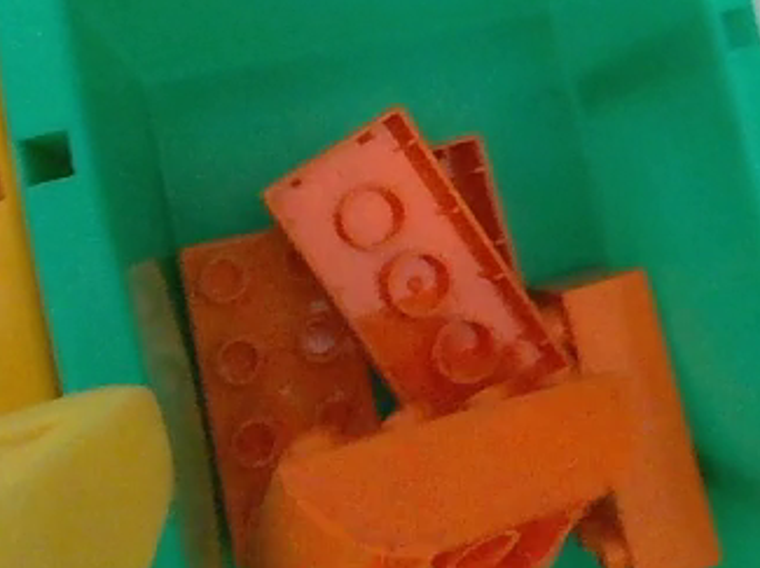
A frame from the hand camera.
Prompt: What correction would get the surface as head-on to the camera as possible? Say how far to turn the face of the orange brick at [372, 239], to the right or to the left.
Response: turn it to the left by 5 deg

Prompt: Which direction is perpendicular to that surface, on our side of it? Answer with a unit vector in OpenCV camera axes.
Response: (0.10, 0.05, -0.99)

